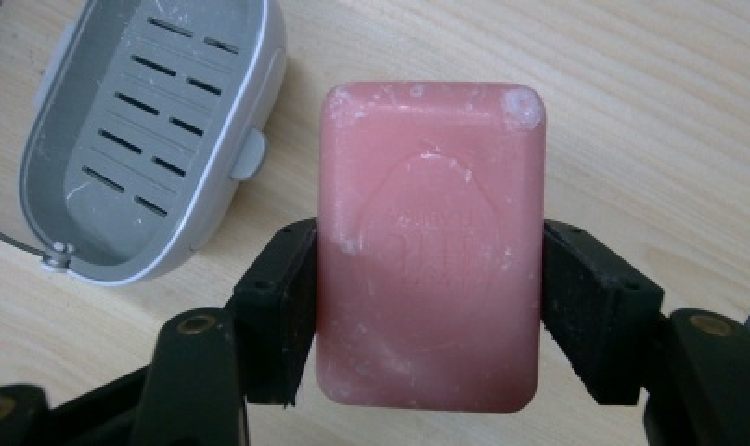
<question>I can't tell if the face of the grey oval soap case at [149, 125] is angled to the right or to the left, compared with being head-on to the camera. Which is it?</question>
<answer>to the left</answer>
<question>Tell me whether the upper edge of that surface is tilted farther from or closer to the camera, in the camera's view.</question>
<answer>farther from the camera</answer>
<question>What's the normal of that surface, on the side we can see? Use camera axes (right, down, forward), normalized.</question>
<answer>x=-0.31, y=-0.12, z=-0.94</answer>
